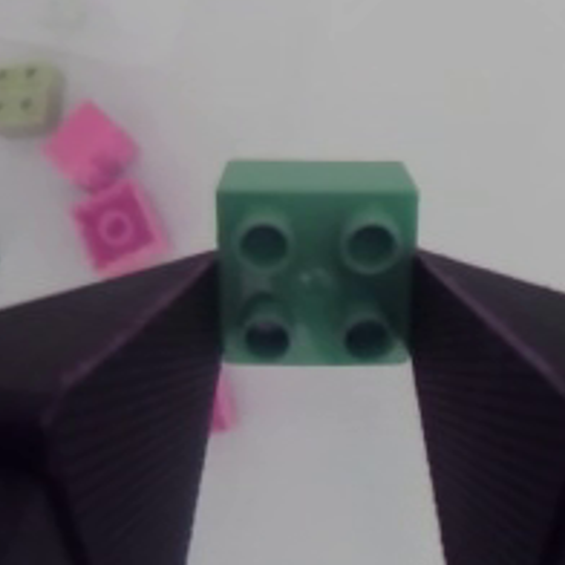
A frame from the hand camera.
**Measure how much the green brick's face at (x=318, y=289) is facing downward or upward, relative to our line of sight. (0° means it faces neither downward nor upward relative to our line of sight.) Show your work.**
Normal (right, down, forward): (-0.06, 0.27, -0.96)
Result: Downward by 16 deg

